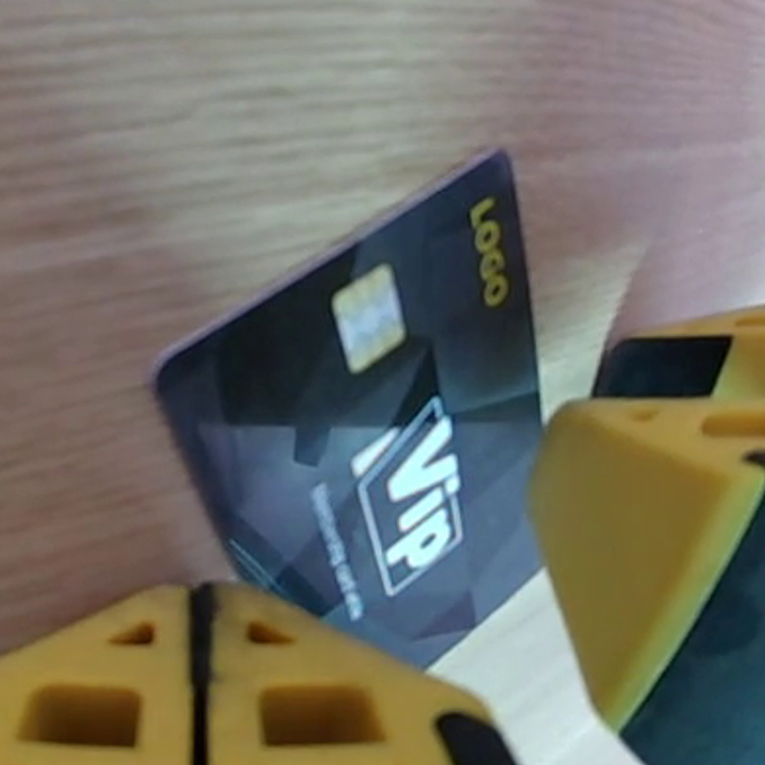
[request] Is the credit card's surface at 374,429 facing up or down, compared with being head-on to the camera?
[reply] down
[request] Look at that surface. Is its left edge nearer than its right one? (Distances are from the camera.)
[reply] yep
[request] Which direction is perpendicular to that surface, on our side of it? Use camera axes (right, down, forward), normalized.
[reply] [0.64, 0.39, -0.66]
